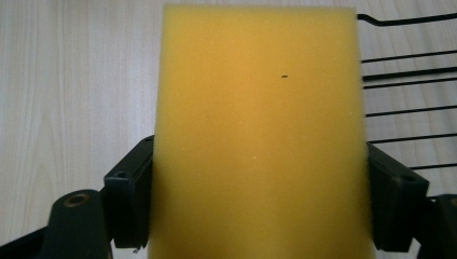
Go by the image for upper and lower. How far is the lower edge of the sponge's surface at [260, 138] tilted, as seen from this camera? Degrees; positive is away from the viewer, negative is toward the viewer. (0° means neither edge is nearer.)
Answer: -3
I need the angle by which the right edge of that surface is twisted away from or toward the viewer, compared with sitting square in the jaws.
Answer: 0°
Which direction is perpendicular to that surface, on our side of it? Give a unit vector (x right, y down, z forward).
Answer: (0.00, -0.08, -1.00)
